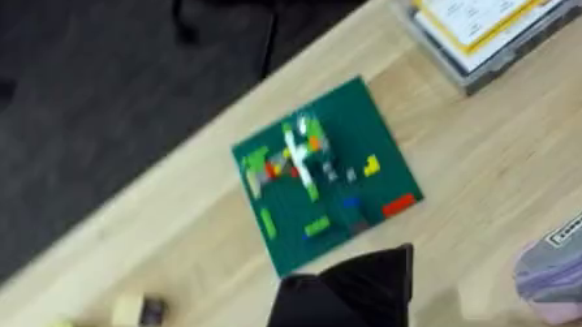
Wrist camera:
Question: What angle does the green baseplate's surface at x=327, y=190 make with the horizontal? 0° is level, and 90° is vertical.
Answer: 0°.

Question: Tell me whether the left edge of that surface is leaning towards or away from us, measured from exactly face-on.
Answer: Away.

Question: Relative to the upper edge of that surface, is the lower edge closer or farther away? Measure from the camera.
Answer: Closer.

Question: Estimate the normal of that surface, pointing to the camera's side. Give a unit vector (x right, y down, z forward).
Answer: x=-0.44, y=-0.39, z=-0.81

